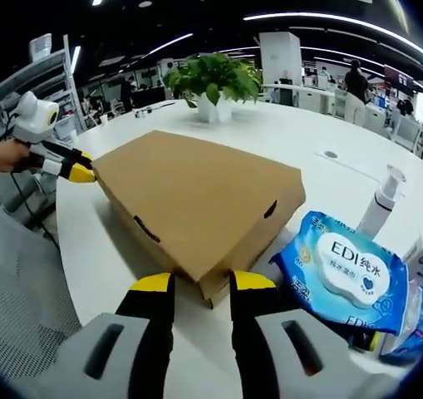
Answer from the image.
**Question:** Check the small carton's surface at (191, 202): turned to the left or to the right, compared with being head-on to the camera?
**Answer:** Left

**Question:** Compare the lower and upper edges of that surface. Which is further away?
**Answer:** Upper

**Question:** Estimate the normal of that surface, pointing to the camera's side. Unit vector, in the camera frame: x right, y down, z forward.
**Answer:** x=-0.11, y=-0.74, z=-0.66

